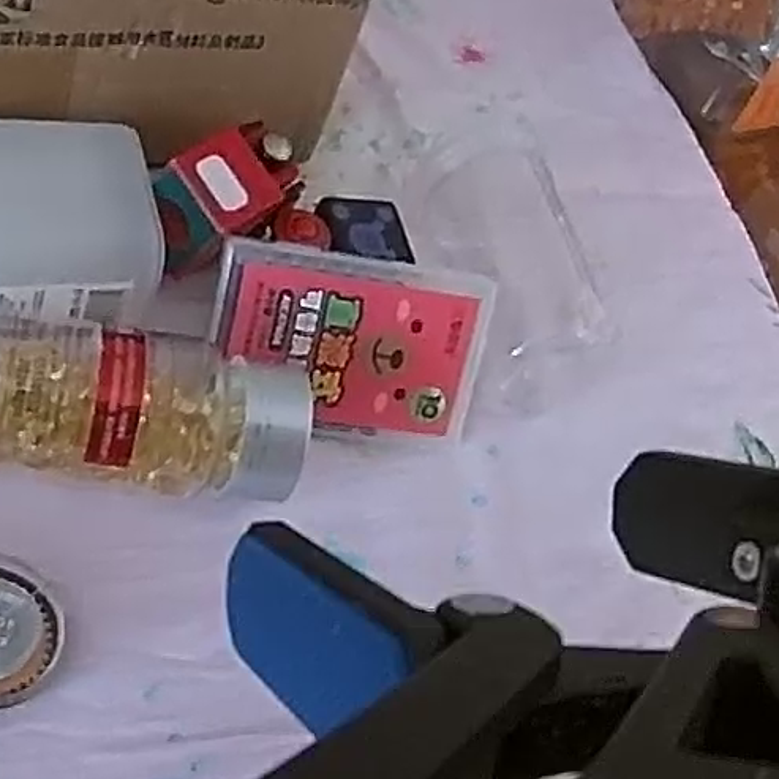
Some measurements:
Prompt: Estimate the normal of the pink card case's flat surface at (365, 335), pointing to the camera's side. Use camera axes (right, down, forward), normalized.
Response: [0.30, 0.31, -0.90]

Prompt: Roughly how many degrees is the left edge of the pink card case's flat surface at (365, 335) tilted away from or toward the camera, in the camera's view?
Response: 17° toward

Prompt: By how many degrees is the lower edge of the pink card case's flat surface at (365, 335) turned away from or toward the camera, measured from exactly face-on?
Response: 16° away

